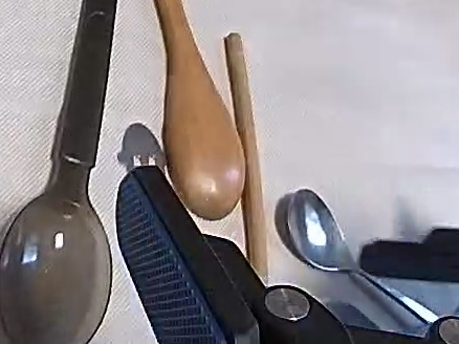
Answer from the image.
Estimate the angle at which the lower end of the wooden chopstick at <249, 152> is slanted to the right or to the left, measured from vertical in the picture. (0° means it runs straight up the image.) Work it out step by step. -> Ends: lower <260, 272>; upper <231, 33>
Result: Right by 7°.
